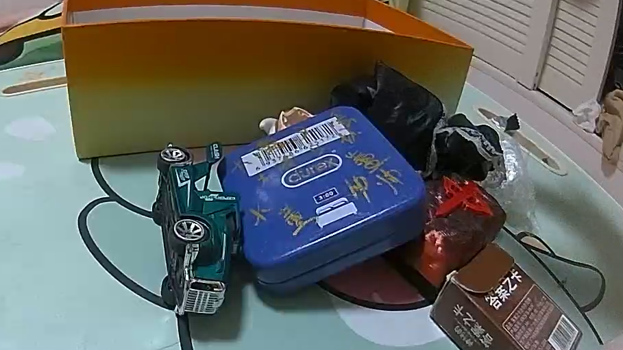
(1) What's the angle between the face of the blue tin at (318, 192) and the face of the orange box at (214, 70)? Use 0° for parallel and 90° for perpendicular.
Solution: 87 deg
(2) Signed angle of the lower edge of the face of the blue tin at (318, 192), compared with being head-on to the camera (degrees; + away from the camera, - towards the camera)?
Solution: -45
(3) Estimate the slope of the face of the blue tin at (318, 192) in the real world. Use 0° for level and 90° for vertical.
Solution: 25 deg
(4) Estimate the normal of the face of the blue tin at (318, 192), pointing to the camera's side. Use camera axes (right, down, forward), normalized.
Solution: [-0.19, -0.72, -0.66]
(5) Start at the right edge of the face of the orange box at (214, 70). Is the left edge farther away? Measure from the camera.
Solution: No
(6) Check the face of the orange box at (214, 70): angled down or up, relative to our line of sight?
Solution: Down
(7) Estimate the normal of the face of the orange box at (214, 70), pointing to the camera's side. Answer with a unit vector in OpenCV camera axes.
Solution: [0.44, 0.59, -0.68]
